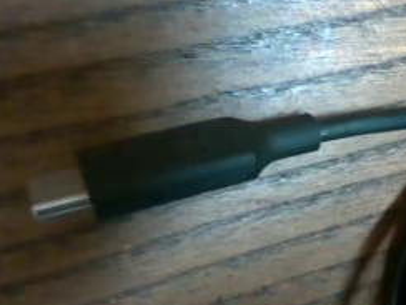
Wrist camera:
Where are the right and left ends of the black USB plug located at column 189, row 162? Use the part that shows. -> column 321, row 128 and column 29, row 203
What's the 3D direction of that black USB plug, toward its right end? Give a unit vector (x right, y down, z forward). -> [0.95, -0.27, 0.12]
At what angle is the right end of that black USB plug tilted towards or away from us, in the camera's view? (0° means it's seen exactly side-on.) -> away by 6°
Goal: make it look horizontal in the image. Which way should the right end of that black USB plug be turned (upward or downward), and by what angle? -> turn it down by 14°
